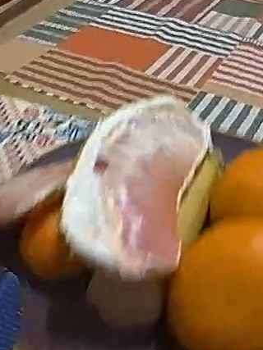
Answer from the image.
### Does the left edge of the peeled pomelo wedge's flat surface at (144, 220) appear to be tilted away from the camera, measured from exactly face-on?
no

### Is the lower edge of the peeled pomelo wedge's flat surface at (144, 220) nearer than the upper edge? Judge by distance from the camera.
yes

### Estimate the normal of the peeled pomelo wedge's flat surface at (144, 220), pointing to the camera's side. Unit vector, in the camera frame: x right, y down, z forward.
x=0.35, y=-0.65, z=-0.68

